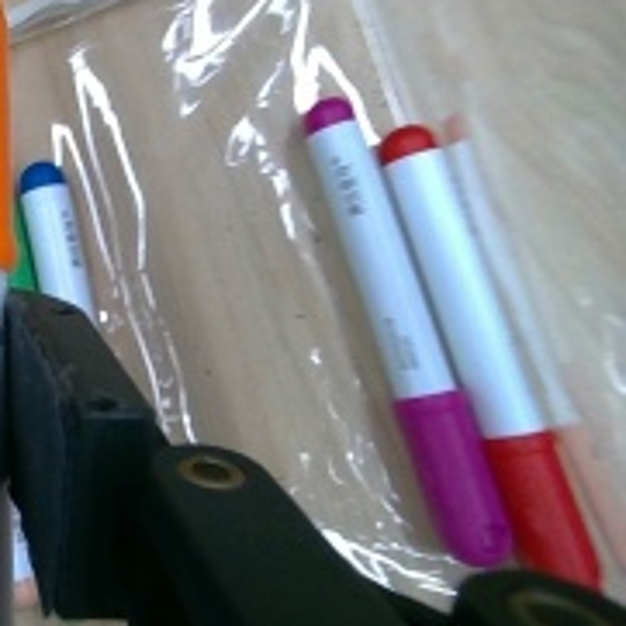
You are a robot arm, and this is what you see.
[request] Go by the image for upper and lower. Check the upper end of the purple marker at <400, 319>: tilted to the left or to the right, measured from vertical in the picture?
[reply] Left.
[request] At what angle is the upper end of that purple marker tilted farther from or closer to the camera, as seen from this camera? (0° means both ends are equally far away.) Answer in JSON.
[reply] {"direction": "farther", "degrees": 2}
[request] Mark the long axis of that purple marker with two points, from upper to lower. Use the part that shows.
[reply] <321, 100> and <488, 566>
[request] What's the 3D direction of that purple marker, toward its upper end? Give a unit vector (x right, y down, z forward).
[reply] x=-0.28, y=-0.96, z=0.06
